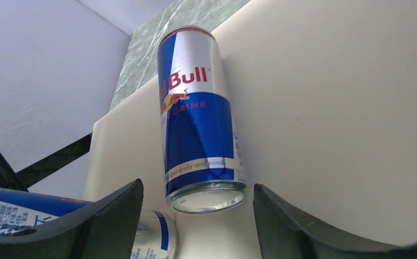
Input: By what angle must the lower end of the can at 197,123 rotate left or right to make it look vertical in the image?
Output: turn it left by 7°
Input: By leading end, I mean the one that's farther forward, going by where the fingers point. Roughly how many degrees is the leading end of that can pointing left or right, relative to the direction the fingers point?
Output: left by 8°
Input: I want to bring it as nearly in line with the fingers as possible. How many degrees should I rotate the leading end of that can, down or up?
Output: turn it down by 15°
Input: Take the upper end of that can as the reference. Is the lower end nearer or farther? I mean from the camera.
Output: nearer
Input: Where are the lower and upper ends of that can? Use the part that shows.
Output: 207,212 and 186,26
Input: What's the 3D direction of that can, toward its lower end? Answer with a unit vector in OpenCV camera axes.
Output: (0.12, 0.85, -0.51)
